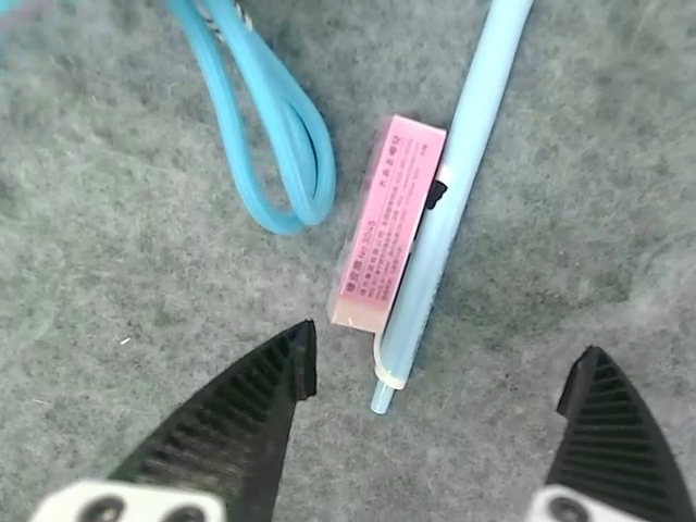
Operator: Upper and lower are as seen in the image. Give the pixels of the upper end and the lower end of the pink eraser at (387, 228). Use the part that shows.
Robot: (419, 121) and (357, 331)
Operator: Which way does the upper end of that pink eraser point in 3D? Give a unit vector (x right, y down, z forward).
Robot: [0.27, -0.95, -0.14]
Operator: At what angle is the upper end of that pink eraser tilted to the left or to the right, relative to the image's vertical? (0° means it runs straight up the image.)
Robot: right by 16 degrees
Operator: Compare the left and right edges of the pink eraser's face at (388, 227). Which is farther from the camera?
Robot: right
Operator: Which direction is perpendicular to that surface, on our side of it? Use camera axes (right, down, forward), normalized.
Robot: [0.10, 0.17, -0.98]
